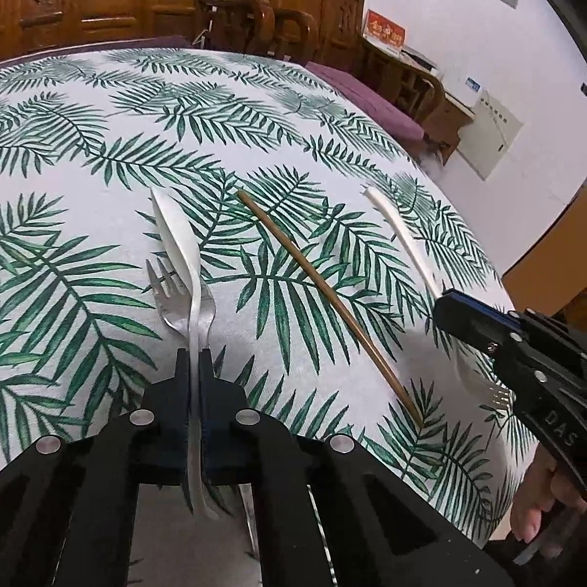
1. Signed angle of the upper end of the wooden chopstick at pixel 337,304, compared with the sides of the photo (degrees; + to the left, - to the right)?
38
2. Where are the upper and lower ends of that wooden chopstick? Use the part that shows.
238,191 and 421,427
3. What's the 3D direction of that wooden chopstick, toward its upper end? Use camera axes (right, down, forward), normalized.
(-0.62, -0.77, 0.14)
